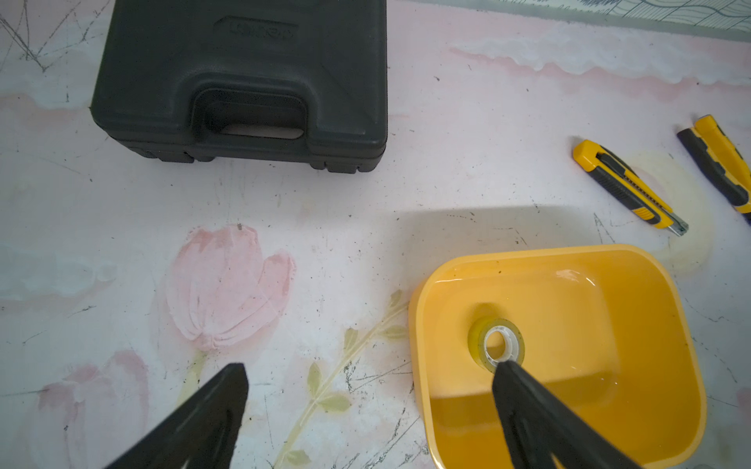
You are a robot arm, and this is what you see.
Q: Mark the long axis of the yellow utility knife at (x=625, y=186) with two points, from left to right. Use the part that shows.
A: (x=579, y=144) and (x=680, y=236)
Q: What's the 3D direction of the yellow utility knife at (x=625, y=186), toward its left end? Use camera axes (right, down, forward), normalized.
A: x=-0.75, y=-0.66, z=-0.01
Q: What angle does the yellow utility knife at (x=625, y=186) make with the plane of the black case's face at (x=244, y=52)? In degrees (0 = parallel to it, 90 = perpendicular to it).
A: 0°.
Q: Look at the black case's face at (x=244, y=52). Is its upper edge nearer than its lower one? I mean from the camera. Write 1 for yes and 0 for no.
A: 0
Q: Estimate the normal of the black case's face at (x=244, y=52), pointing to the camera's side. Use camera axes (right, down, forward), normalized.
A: x=0.15, y=-0.16, z=-0.97
